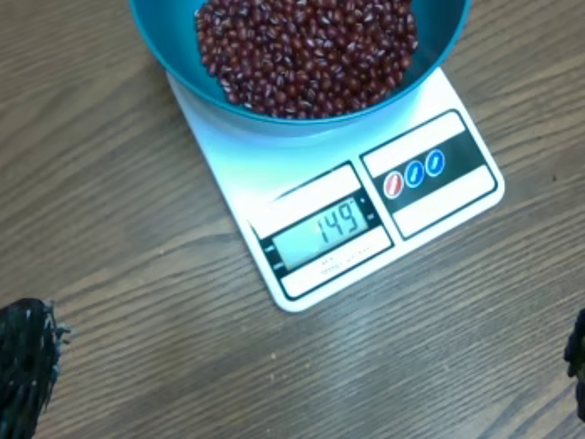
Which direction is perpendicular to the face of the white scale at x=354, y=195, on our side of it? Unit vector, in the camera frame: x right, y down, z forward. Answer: [0.04, -0.05, -1.00]
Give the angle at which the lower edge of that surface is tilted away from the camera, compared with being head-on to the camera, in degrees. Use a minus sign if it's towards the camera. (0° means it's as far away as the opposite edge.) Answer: -5
